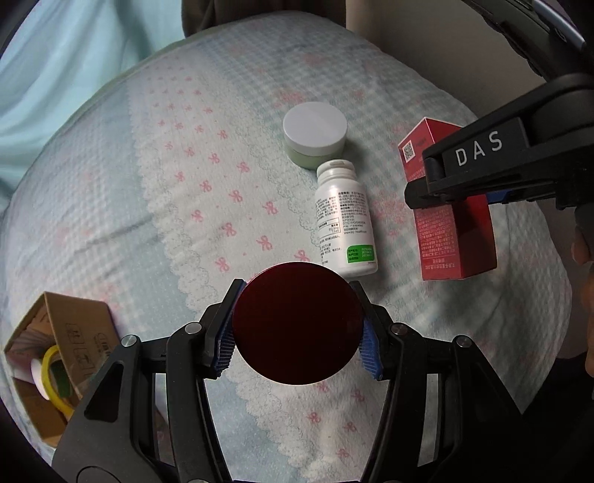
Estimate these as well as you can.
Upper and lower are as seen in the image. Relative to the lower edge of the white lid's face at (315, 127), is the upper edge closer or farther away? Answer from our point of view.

farther away

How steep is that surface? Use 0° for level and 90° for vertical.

2°

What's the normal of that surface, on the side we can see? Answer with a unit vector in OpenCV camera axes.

[-0.04, -0.22, -0.98]

